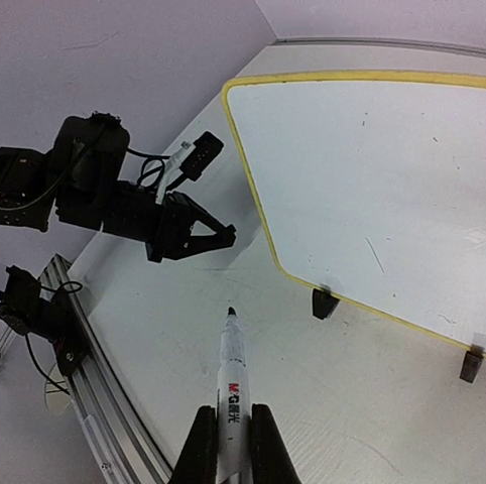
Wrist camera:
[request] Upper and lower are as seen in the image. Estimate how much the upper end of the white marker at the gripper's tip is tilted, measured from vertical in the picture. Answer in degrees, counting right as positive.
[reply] -1
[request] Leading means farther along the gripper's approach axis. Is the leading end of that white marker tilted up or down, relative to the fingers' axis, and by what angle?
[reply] Down by 4°.
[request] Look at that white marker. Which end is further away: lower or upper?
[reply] Upper.
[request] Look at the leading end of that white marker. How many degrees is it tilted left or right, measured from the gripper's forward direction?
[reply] Left by 1°.
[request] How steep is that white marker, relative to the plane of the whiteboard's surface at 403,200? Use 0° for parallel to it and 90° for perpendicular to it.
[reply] 41°.
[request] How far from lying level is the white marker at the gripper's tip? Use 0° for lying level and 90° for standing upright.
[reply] 26°.
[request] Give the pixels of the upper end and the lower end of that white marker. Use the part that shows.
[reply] 232,308 and 235,483
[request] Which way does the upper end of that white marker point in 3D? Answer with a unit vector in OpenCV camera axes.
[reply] (-0.04, -0.38, 0.92)
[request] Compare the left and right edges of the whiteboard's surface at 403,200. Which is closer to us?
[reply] Right.
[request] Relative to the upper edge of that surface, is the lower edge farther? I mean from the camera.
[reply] Yes.
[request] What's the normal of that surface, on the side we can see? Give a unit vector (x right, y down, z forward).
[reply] (-0.64, 0.60, -0.48)
